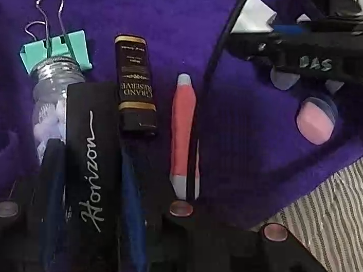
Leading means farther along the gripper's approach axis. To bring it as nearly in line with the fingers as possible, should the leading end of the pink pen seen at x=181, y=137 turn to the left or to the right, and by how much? Turn it to the left by 15 degrees
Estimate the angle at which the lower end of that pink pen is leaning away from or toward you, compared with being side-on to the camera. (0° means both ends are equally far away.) Toward me by 30 degrees
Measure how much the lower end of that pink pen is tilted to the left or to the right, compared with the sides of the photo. To the left by 4 degrees
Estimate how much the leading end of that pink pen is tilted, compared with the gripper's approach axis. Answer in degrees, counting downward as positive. -35
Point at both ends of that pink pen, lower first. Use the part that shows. x=175, y=200 and x=184, y=73
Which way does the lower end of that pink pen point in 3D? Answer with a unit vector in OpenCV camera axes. [-0.05, 0.87, -0.49]
